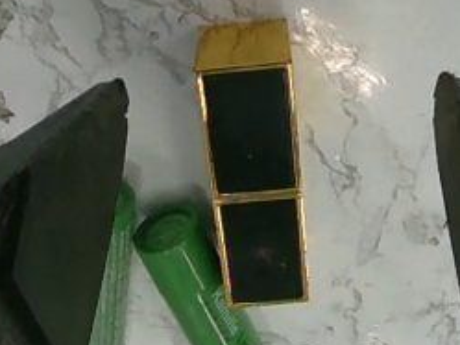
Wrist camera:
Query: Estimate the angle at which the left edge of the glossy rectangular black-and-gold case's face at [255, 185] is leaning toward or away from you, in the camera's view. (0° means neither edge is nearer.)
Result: 0°
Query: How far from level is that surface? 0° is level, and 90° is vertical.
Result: 2°
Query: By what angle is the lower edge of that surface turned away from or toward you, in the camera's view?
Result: away from me by 36°
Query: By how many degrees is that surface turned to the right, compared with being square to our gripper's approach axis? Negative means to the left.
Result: 3
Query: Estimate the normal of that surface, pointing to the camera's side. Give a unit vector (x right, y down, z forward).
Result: (-0.03, 0.58, -0.81)
